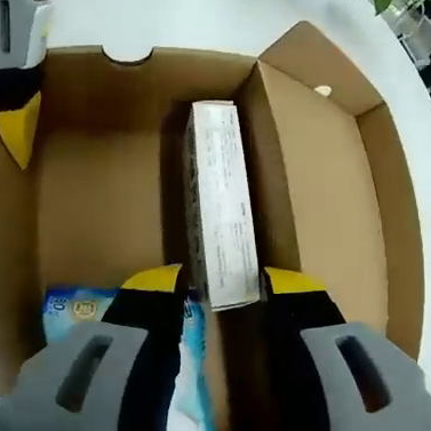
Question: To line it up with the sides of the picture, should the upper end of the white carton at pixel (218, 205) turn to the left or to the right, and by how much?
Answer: Turn it to the right by 4 degrees

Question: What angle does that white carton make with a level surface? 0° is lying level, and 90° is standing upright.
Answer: 0 degrees

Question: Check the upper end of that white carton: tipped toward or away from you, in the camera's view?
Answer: Away from me

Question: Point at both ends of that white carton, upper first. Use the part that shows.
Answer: (210, 101) and (226, 309)

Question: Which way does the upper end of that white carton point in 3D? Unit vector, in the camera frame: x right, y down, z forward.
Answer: (-0.07, -0.99, 0.14)

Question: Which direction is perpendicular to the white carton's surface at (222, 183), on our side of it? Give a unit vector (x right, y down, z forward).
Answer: (0.24, -0.15, -0.96)

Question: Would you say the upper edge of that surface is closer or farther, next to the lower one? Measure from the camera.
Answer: Farther

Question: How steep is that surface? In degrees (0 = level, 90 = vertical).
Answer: 5 degrees

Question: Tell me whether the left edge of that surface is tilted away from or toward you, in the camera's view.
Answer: Toward me

